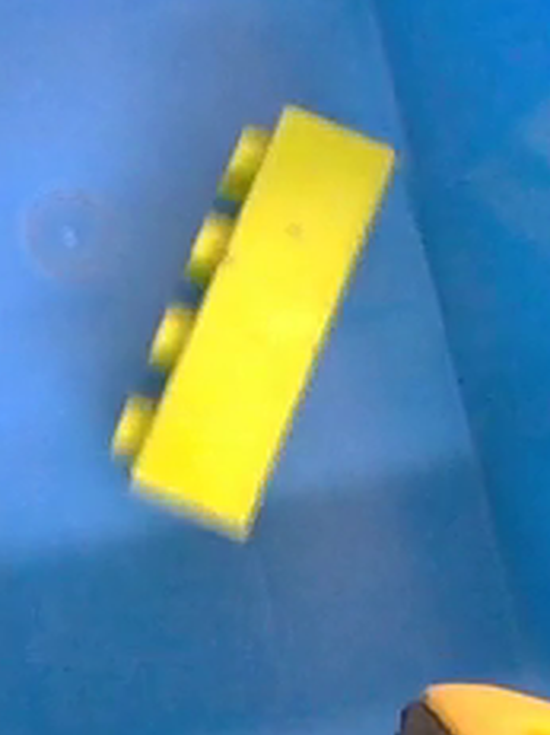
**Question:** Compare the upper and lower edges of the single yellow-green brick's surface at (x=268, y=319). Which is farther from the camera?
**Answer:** the upper edge

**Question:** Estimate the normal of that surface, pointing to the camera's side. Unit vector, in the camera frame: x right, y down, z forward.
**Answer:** [0.02, -0.10, -0.99]

